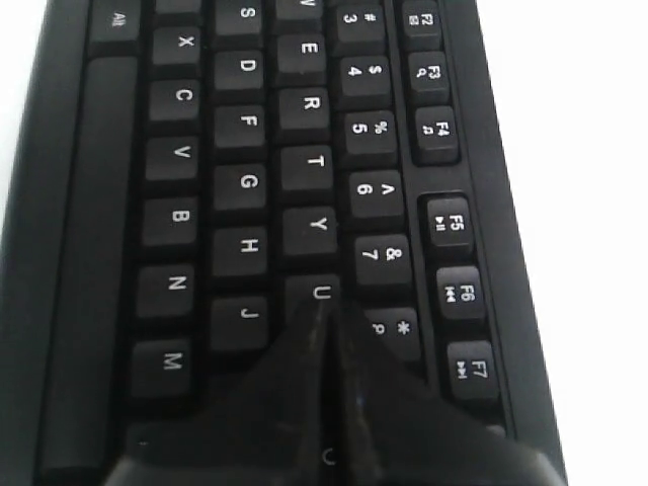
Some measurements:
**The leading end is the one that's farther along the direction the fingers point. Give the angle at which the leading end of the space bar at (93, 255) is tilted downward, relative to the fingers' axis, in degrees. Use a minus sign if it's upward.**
-51

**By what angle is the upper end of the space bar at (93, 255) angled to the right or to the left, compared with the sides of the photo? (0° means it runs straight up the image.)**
right by 6 degrees

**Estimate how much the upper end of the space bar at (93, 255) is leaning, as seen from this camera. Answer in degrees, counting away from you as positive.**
17

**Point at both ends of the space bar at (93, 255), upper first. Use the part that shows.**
(114, 54) and (70, 472)

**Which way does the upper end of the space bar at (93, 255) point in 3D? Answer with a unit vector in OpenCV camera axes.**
[-0.04, -0.96, 0.28]

